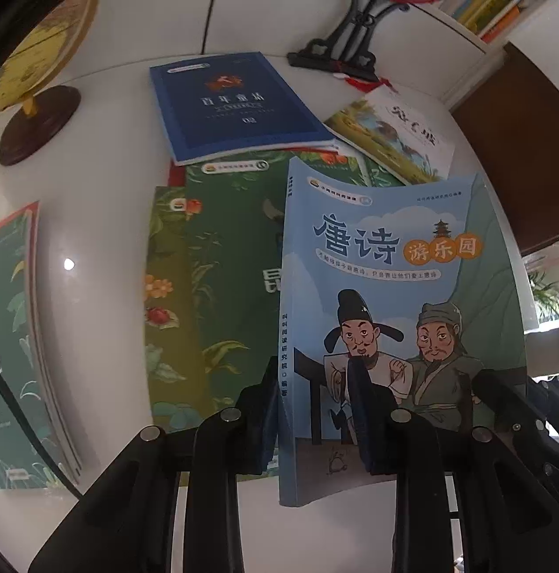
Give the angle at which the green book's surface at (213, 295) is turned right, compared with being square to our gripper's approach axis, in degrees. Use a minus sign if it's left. 18
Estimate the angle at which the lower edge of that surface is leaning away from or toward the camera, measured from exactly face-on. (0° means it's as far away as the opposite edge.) toward the camera by 13 degrees
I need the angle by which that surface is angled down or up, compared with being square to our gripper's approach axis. up by 29 degrees
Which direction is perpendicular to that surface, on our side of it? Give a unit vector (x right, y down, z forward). [0.16, -0.25, -0.95]
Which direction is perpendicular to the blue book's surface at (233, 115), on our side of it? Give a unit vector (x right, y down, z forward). [0.24, -0.36, -0.90]
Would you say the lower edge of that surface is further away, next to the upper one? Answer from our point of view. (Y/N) N
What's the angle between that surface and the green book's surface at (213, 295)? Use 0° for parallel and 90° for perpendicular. 8 degrees
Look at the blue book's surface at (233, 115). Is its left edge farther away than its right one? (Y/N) N
